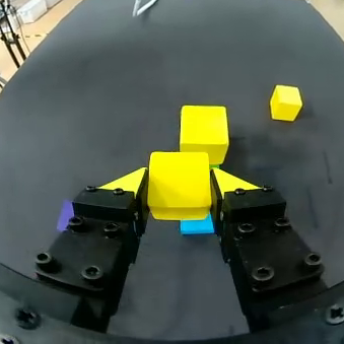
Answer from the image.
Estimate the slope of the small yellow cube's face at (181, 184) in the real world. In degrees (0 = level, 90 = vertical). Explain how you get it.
Normal (right, down, forward): (-0.03, -0.41, -0.91)
Up: (-0.05, -0.39, -0.92)
Result: 1 degree

